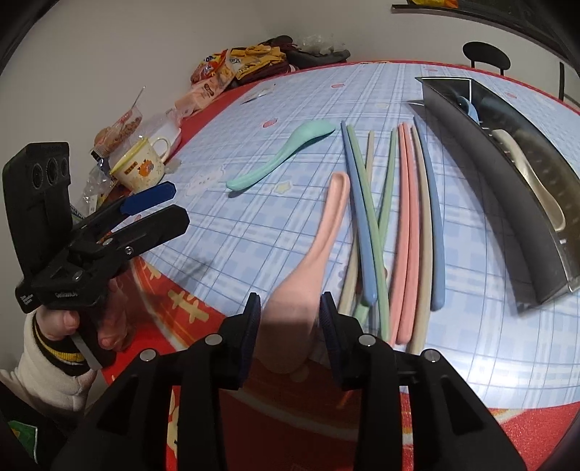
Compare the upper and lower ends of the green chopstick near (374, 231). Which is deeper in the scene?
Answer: Upper.
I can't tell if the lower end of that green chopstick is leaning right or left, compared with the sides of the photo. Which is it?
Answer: Right.
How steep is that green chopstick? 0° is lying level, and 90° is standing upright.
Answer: 4°.
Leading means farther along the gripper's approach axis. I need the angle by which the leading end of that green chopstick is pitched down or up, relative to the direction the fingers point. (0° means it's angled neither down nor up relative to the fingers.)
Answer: Up by 37°.
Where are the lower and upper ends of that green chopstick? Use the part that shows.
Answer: (385, 340) and (349, 125)
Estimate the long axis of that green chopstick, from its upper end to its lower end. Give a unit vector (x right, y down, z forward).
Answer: (-0.11, 0.77, -0.63)
